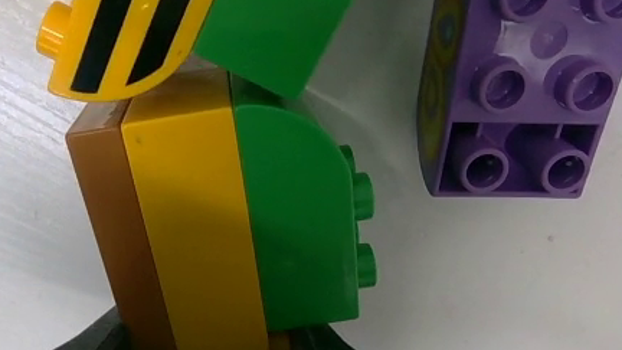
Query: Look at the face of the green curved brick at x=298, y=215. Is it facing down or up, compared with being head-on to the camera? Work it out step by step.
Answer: Normal (right, down, forward): [0.15, 0.38, -0.91]
Result: down
